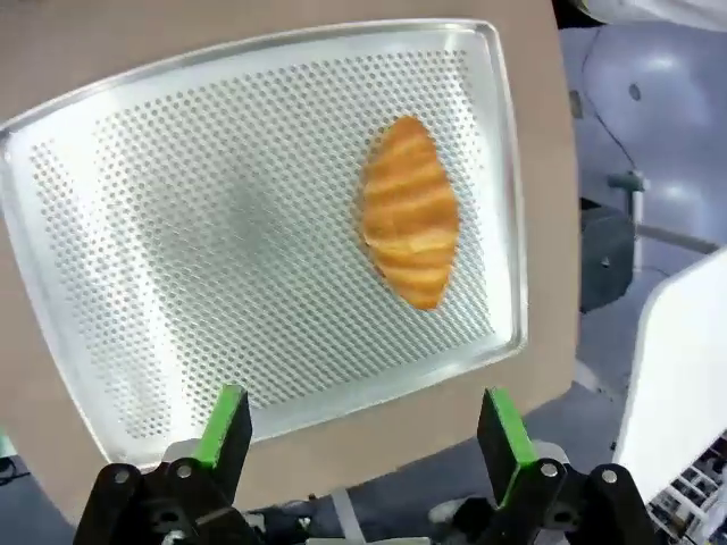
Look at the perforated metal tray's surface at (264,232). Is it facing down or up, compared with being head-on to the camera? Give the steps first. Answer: Normal (right, down, forward): x=0.28, y=0.25, z=-0.93
Result: down
